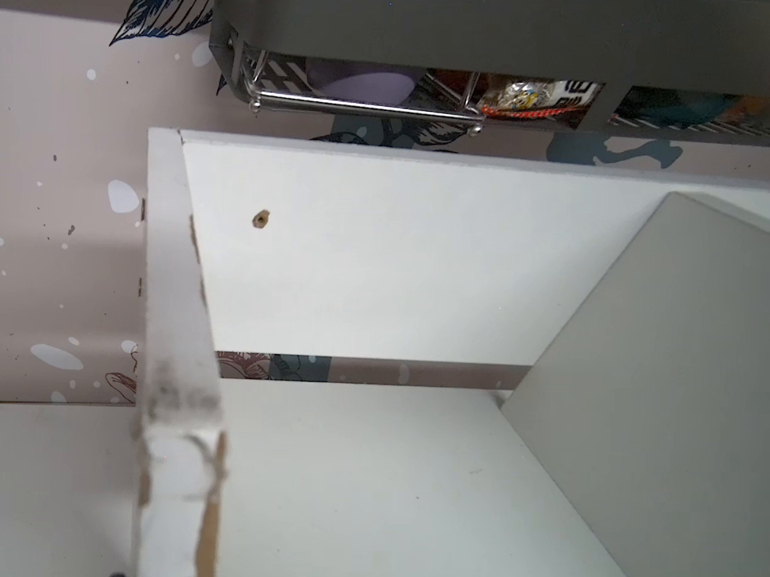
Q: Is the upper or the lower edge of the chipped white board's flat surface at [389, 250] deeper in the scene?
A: lower
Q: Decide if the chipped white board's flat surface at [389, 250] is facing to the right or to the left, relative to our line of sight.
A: right
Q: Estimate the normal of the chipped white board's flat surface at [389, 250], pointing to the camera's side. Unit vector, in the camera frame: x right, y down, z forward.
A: x=0.41, y=0.55, z=-0.73
